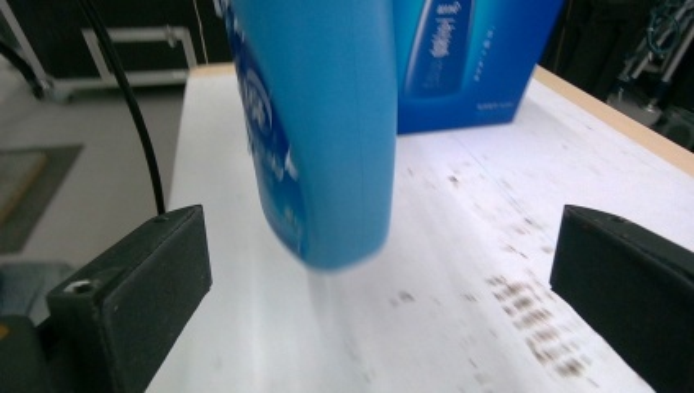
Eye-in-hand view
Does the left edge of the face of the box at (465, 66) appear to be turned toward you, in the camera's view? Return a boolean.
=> True
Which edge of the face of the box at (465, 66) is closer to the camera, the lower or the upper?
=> Upper.
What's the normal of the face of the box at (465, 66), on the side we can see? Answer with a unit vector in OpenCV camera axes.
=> (0.26, 0.66, -0.71)
